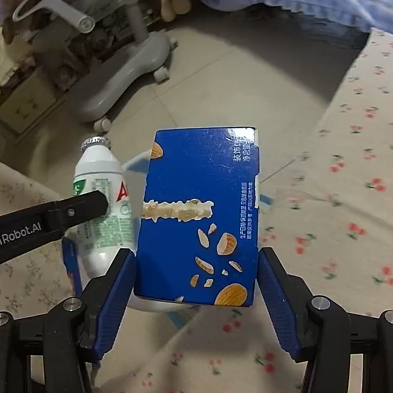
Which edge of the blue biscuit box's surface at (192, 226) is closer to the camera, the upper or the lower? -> lower
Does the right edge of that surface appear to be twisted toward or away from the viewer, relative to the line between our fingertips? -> toward
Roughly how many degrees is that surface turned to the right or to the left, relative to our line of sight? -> 12 degrees left
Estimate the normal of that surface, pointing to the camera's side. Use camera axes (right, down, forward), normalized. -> x=-0.20, y=-0.26, z=-0.95
